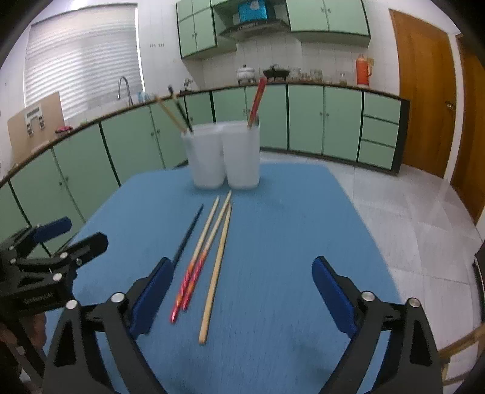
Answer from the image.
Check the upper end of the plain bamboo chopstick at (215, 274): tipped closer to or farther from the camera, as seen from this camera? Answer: Farther from the camera.
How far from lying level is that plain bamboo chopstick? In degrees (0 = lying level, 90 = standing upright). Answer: 1 deg.
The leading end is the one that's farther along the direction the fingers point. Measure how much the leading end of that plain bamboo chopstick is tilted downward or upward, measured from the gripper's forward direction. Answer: 20 deg upward.
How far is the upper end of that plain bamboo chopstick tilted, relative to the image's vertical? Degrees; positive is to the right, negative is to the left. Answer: 12
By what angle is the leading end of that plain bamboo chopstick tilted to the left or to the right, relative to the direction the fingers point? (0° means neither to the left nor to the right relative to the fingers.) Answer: 5 deg to the right.
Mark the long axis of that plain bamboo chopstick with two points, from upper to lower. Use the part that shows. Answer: (231, 204) and (201, 344)
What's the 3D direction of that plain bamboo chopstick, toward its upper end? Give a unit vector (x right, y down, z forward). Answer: x=0.08, y=-0.53, z=0.85
